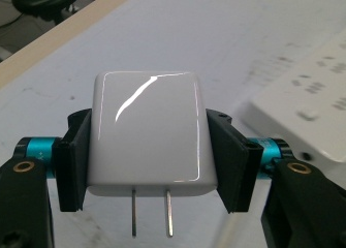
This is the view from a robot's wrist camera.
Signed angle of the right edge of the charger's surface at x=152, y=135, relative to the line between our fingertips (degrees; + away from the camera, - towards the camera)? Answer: -3
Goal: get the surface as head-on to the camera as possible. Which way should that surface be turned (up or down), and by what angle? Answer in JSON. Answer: {"turn": "down", "degrees": 23}
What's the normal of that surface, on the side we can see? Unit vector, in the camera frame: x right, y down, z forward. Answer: x=0.13, y=-0.44, z=-0.89
